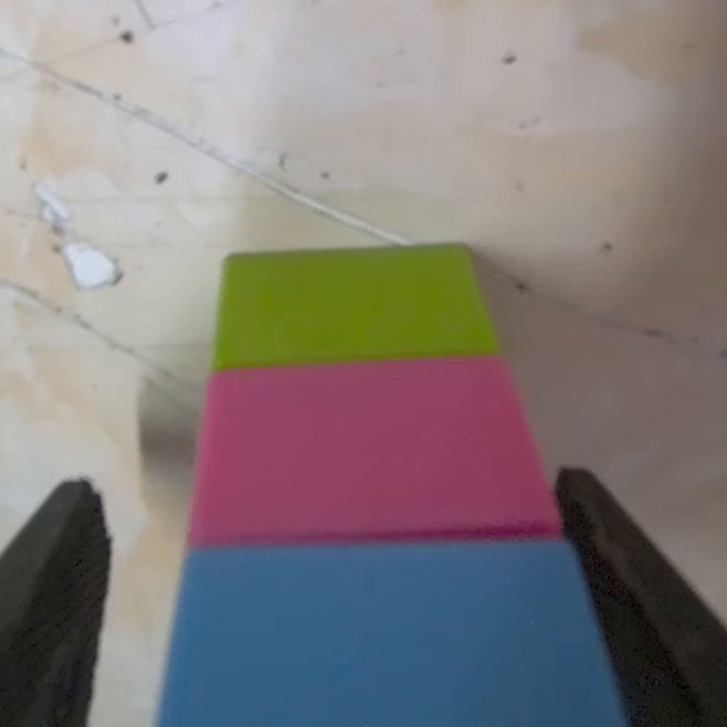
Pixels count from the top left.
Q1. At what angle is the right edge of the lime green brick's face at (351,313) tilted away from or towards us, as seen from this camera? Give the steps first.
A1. Normal (right, down, forward): x=0.01, y=-0.75, z=-0.66
Result: 0 deg

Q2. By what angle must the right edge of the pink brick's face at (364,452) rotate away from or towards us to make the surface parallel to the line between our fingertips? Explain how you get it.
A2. Normal (right, down, forward): x=0.02, y=-0.73, z=-0.68
Line between the fingertips: x=1.00, y=0.00, z=0.06
Result: turn it 1 deg away from us

